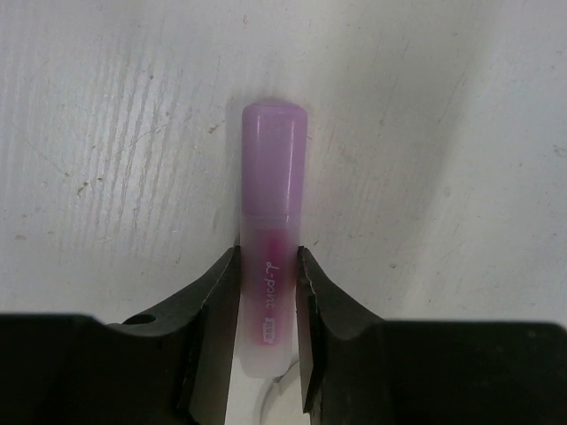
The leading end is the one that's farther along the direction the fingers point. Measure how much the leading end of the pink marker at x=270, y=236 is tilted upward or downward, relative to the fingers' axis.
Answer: 54° upward
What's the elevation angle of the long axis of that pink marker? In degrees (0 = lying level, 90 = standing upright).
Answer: 2°
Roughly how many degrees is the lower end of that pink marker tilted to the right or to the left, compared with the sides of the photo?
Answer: 3° to the left
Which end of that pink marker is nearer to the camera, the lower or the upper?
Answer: the upper end
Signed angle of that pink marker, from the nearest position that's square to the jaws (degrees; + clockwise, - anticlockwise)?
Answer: 4
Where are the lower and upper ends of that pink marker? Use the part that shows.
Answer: x=262, y=377 and x=277, y=102
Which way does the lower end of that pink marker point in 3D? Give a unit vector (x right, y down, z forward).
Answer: (-0.06, 0.97, 0.24)
